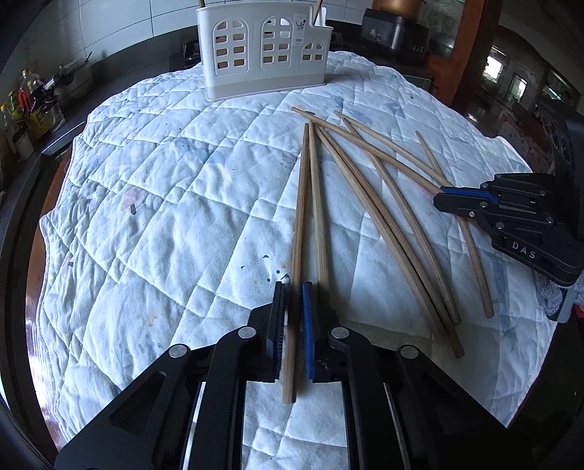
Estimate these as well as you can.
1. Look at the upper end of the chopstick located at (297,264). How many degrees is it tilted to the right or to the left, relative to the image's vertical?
4 deg to the right
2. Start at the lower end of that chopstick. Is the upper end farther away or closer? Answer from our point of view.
Farther away
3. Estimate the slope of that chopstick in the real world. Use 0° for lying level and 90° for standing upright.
0 deg
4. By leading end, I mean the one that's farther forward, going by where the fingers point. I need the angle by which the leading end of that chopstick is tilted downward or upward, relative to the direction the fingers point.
42 deg upward
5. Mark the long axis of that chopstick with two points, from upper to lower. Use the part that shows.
(307,123) and (285,403)
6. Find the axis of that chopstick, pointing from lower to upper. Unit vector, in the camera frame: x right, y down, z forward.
[0.08, -0.85, 0.53]
